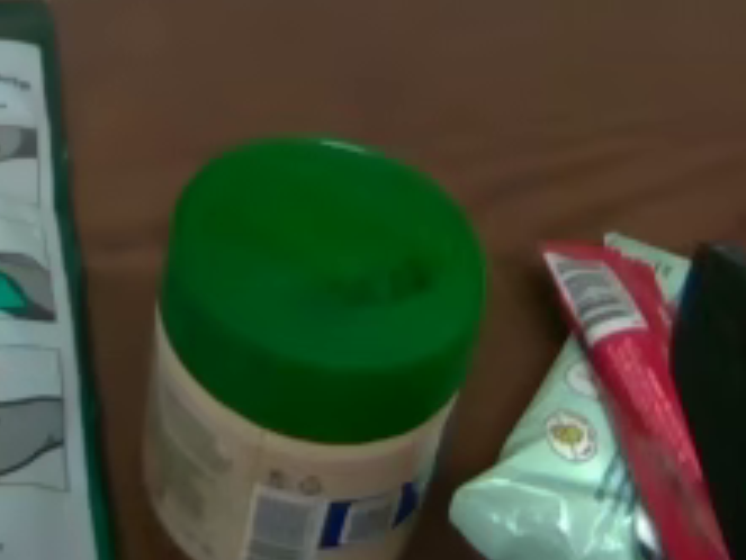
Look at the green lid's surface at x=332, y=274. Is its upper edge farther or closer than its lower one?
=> Farther
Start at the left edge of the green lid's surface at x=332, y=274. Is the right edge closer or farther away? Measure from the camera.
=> Farther away
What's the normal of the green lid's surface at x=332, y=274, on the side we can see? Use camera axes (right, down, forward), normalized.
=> x=0.16, y=-0.63, z=-0.76
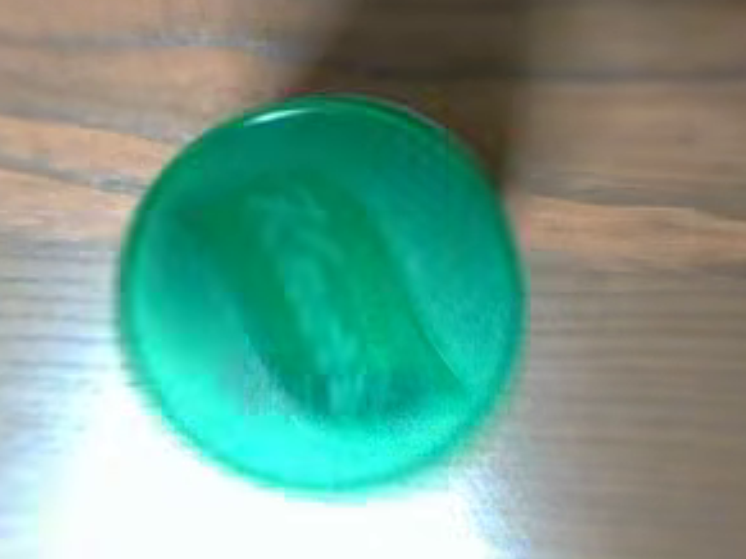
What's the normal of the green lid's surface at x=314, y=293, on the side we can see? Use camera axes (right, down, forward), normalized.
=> x=-0.02, y=0.19, z=-0.98
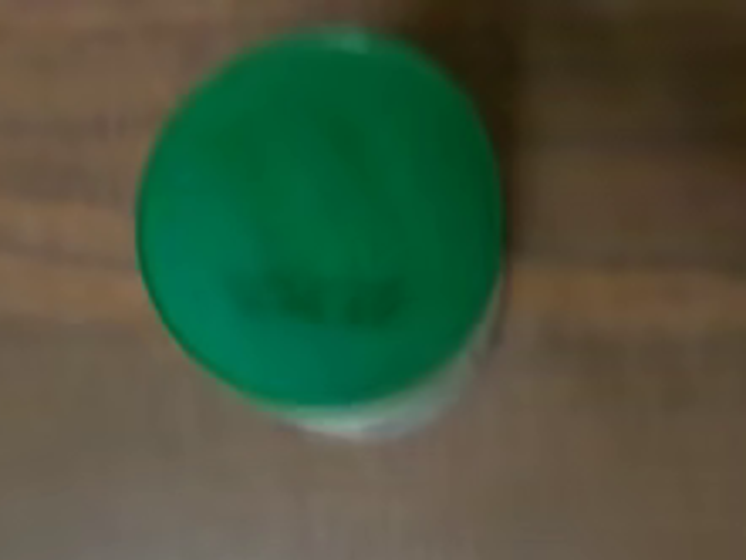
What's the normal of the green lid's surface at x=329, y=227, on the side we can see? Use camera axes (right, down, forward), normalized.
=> x=-0.05, y=-0.21, z=-0.98
